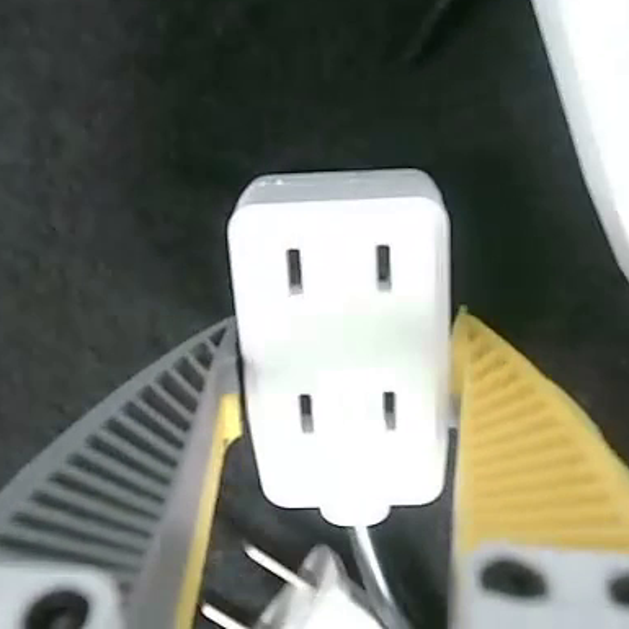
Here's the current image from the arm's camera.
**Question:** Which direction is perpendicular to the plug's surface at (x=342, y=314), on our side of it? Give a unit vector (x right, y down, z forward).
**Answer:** [-0.11, 0.43, -0.90]

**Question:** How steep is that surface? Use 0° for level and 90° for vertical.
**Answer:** 1°

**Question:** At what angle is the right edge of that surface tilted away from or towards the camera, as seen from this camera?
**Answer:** 5° towards

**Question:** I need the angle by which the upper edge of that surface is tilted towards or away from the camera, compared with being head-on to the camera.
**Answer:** 25° towards

